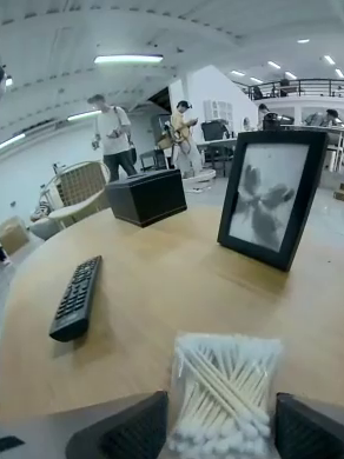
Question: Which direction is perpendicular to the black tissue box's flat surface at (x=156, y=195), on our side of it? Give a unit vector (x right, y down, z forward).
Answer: [0.51, 0.17, -0.84]

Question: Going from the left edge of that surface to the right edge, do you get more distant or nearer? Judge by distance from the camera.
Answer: more distant

